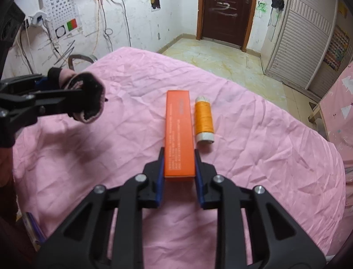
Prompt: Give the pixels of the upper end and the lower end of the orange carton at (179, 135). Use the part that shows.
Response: (177, 90) and (181, 180)

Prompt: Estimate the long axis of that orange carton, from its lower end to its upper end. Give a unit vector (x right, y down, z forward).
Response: [-0.02, -0.87, 0.50]

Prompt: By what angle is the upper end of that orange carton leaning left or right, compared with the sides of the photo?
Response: 2 deg left

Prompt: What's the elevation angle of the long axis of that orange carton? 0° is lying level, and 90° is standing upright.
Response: 0 deg

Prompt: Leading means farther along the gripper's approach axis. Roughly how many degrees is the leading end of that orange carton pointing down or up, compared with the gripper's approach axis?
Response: 40 deg up

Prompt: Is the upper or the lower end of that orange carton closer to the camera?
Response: Lower

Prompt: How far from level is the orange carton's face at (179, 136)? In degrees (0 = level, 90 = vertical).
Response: 0 deg

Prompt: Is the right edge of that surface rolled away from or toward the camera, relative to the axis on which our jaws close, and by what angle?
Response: 1 deg away

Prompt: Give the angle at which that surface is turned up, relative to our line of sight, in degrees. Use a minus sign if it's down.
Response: 29

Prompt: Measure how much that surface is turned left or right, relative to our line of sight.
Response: 1 deg right

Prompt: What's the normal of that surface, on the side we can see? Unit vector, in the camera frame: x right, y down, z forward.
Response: [0.00, -0.50, -0.87]

